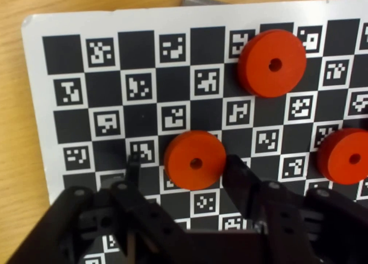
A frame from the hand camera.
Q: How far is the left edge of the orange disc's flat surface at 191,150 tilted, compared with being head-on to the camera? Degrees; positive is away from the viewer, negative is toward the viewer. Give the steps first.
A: Normal (right, down, forward): x=0.26, y=0.27, z=-0.93
Result: -18
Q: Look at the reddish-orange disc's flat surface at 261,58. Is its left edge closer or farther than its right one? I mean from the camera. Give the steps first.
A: Normal (right, down, forward): x=0.27, y=0.26, z=-0.93
Result: closer
